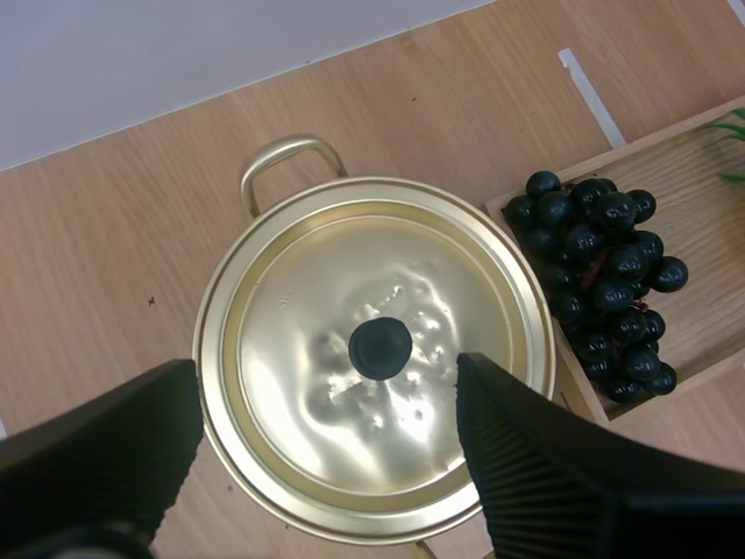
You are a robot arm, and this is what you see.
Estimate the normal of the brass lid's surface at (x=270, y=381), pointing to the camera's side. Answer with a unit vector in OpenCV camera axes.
(0.06, -0.20, -0.98)
